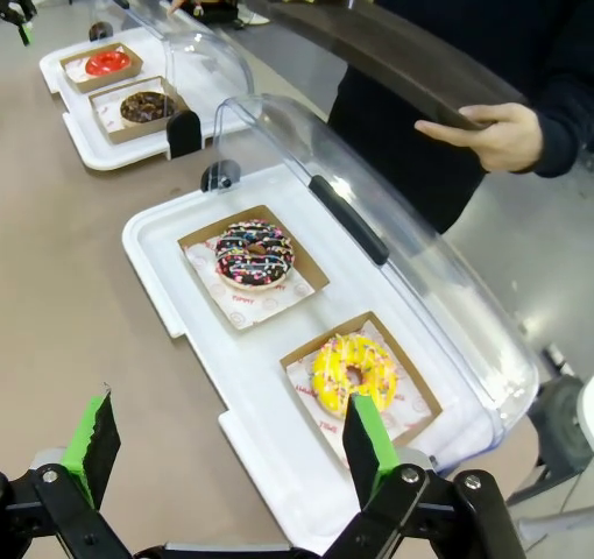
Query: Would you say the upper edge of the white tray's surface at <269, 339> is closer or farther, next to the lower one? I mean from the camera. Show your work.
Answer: Normal (right, down, forward): x=0.21, y=-0.53, z=-0.82
Result: farther
